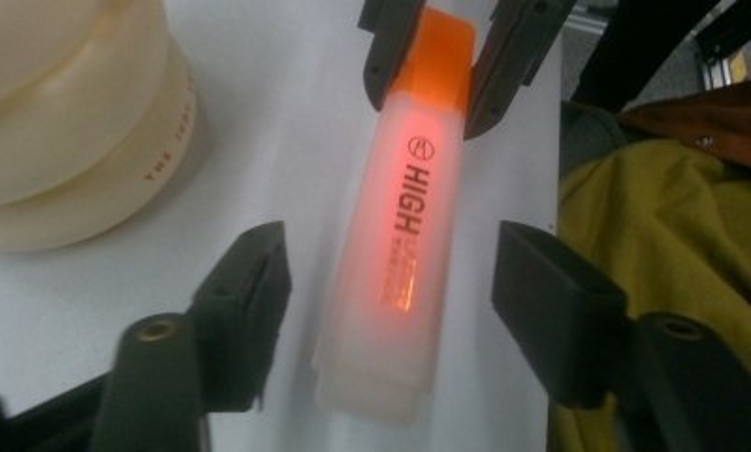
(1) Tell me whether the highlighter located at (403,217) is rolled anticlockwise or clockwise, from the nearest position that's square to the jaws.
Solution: clockwise
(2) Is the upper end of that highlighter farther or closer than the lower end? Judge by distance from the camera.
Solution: farther
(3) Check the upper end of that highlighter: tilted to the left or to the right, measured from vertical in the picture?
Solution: to the right
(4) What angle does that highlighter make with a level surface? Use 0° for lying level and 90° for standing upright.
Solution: 1 deg
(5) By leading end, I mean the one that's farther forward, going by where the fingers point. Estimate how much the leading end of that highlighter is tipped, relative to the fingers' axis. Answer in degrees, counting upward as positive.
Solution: 50
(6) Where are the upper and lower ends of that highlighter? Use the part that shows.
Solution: (445,10) and (362,415)
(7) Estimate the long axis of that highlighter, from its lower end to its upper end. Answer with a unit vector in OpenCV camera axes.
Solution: x=0.21, y=-0.90, z=0.38
